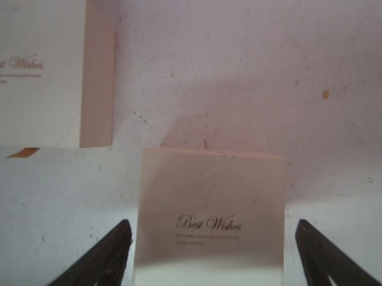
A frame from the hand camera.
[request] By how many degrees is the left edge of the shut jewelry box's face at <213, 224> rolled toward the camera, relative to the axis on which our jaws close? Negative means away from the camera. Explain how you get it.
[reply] Normal (right, down, forward): x=-0.10, y=-0.03, z=-0.99
Line between the fingertips: x=0.99, y=0.01, z=-0.13
Result: 2
